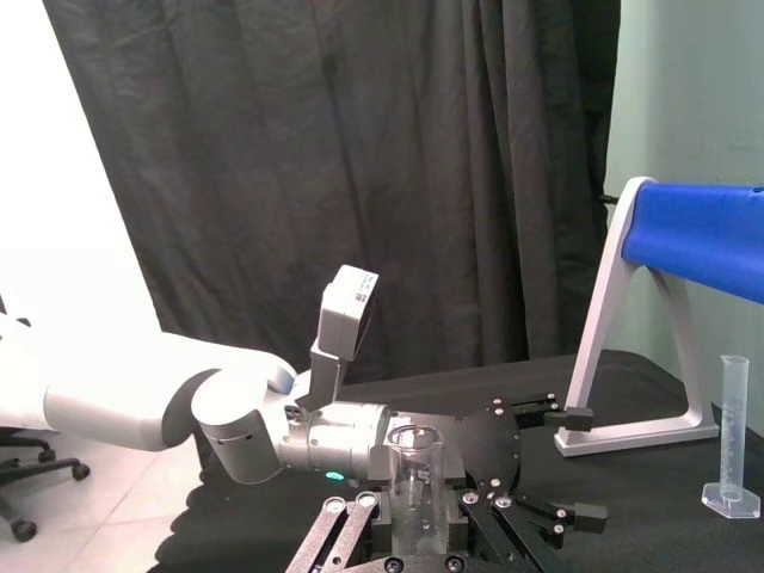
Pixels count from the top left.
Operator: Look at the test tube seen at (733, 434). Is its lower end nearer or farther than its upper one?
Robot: farther
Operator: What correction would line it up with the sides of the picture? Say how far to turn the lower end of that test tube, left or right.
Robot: turn it right by 3 deg
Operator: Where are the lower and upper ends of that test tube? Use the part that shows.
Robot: (728, 517) and (737, 356)
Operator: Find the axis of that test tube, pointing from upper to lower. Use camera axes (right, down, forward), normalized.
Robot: x=0.16, y=0.95, z=0.26
